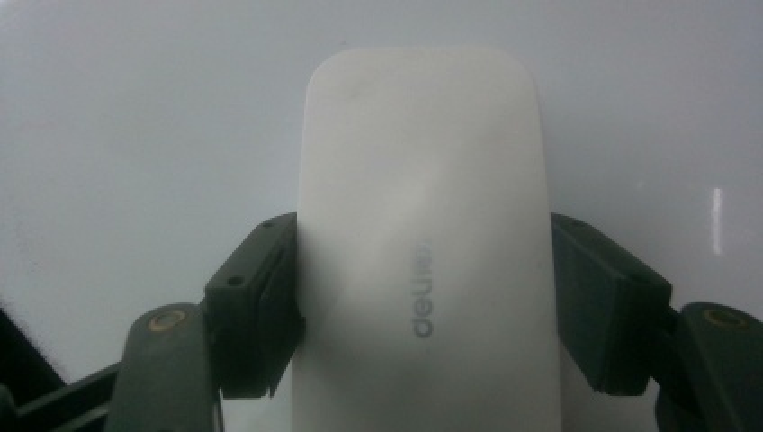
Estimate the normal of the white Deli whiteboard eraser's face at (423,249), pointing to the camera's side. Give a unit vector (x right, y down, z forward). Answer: [-0.06, -0.21, -0.98]
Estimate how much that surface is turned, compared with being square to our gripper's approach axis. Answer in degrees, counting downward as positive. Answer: -29
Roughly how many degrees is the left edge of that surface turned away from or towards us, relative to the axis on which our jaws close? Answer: 3 degrees away from us
